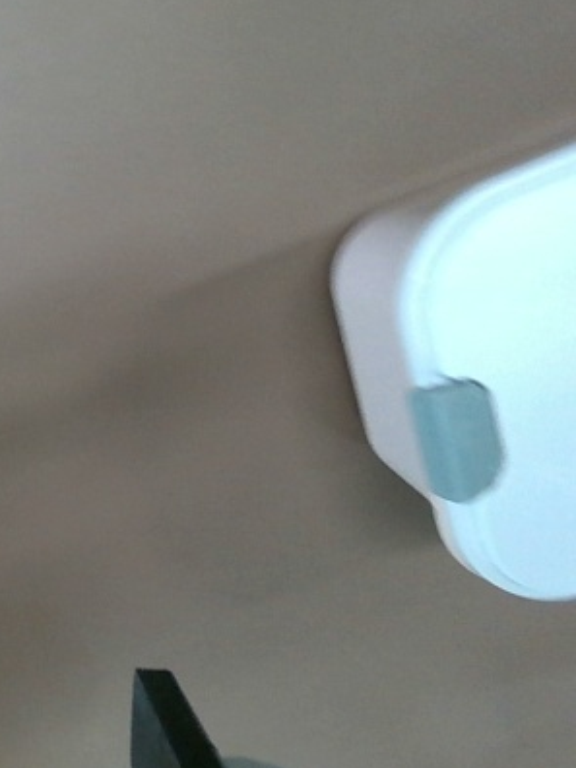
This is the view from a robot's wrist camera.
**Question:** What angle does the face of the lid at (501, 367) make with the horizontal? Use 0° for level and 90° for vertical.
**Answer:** 1°

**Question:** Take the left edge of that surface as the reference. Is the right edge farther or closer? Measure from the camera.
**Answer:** Farther

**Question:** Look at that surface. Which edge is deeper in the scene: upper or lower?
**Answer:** The lower edge

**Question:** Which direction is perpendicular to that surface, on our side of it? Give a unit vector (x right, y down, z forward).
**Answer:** (0.37, 0.27, -0.89)

